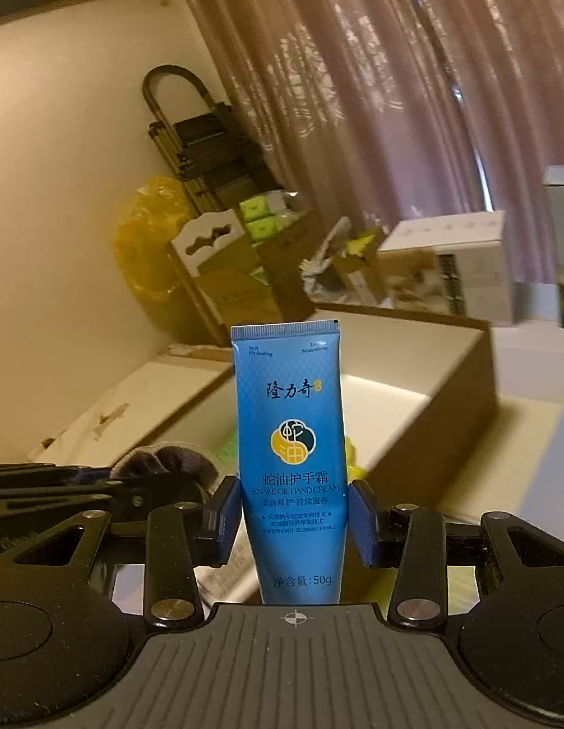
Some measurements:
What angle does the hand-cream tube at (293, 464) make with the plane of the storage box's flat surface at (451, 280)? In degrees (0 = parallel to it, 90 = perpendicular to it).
44°

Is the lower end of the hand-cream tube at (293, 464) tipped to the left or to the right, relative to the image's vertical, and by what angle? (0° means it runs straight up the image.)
right by 3°

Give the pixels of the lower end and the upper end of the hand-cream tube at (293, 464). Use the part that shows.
(301, 605) and (285, 322)

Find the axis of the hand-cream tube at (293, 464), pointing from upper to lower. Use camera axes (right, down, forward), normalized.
x=0.05, y=0.98, z=-0.21

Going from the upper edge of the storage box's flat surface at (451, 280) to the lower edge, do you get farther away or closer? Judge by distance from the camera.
farther away

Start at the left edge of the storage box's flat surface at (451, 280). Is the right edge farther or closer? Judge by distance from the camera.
closer

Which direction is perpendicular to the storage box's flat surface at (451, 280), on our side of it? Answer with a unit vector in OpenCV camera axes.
x=-0.48, y=0.60, z=-0.63

